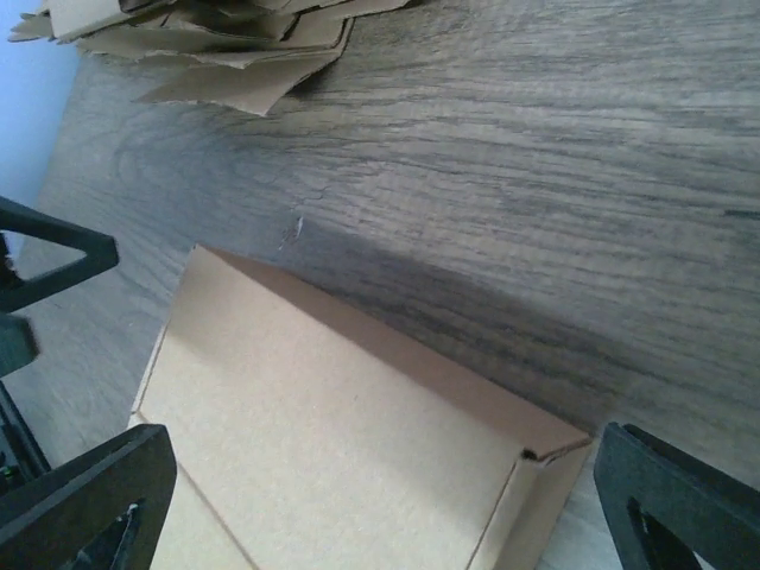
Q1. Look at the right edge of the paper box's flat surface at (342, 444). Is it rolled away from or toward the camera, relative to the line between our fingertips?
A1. toward

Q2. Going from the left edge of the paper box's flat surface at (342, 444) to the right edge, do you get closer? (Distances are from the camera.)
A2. yes

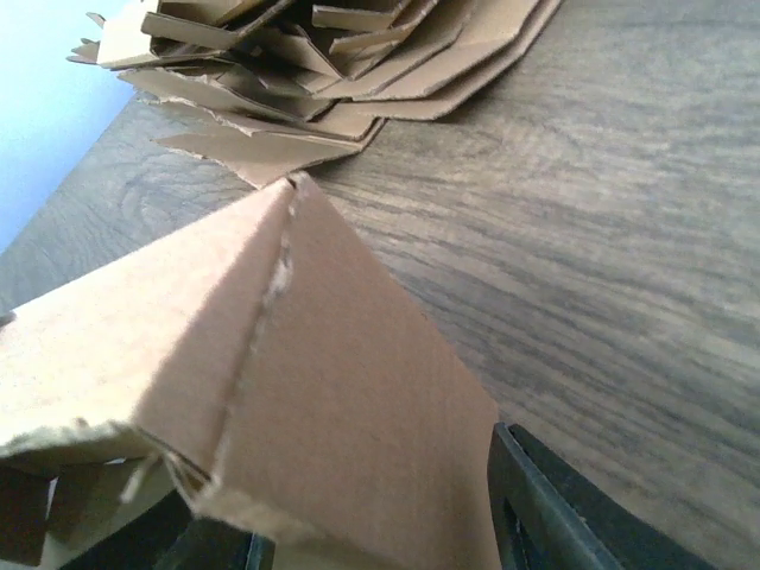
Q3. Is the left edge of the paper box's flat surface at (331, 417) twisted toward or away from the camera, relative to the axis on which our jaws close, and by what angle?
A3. toward by 57 deg

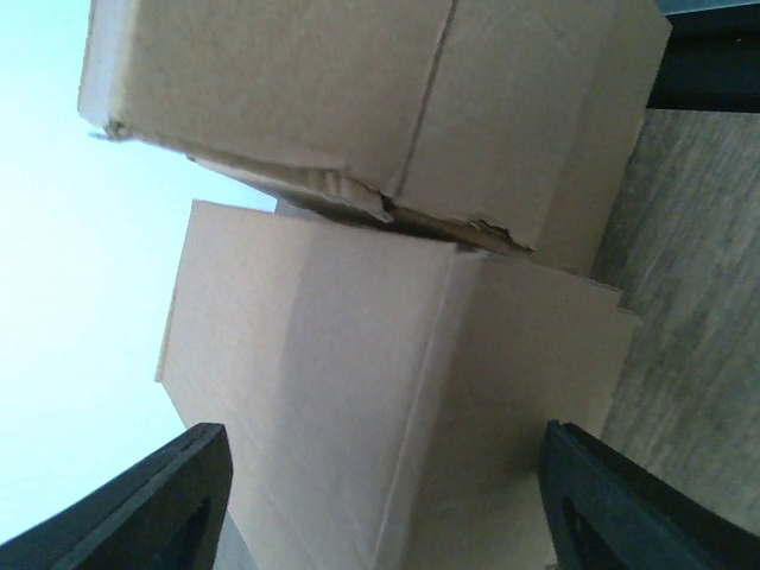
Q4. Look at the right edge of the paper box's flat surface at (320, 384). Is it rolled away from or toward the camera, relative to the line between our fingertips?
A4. toward

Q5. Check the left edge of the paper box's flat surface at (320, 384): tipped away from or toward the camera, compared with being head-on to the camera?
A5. away

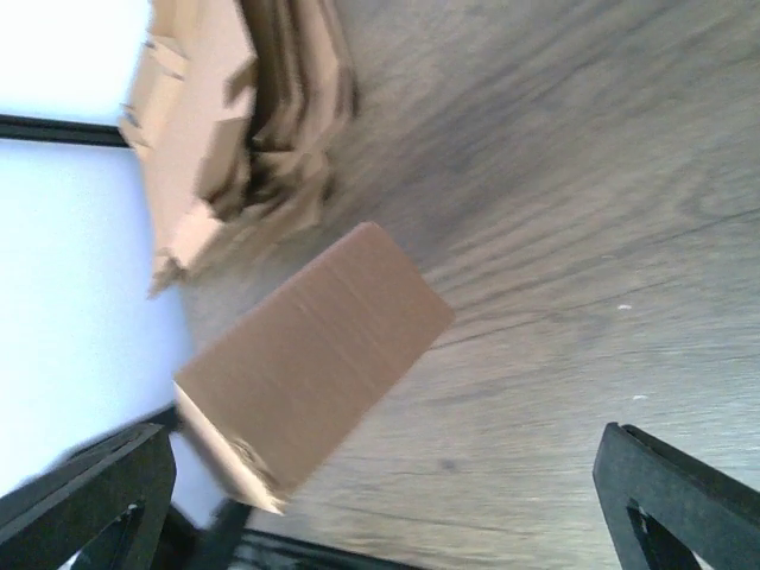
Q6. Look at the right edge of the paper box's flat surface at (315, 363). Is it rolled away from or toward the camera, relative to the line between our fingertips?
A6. away

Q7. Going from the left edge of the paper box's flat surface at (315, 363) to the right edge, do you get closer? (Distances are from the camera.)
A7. no

